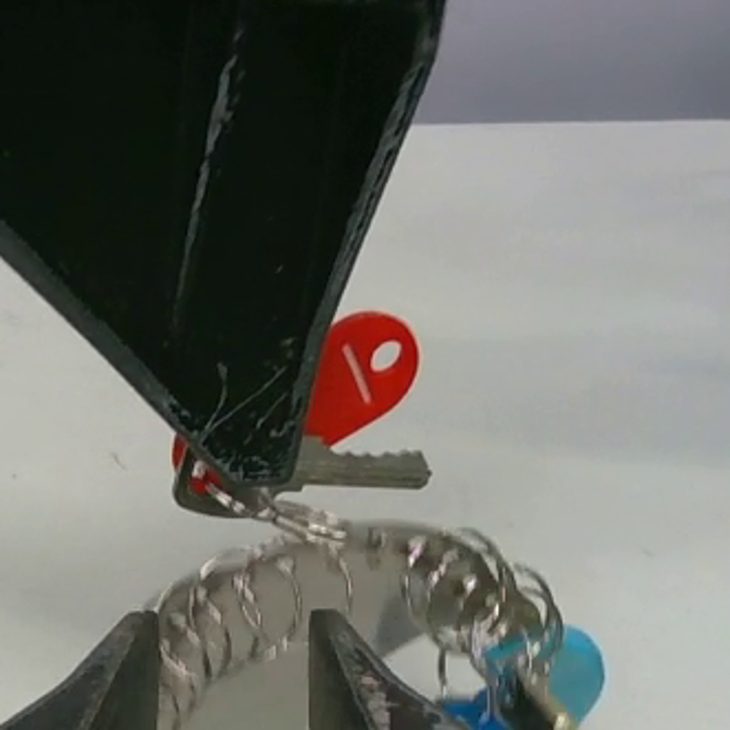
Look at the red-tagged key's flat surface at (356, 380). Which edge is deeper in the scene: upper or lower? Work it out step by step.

Normal (right, down, forward): (0.47, 0.44, -0.77)
Result: Lower

